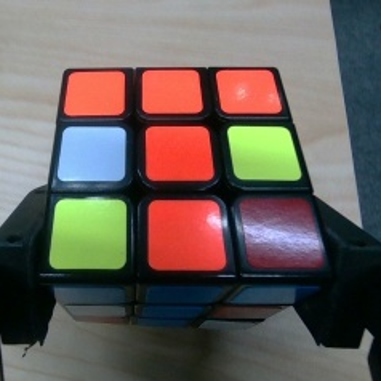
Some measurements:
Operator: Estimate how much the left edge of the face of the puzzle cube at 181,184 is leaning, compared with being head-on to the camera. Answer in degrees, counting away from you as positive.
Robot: -6
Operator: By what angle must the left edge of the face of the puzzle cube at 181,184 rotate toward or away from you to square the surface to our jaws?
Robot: Turn it 2 deg toward me.
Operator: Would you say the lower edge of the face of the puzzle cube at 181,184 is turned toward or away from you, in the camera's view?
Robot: Toward me.
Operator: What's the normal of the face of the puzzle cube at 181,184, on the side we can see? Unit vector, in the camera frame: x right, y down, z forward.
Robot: (0.11, -0.48, -0.87)
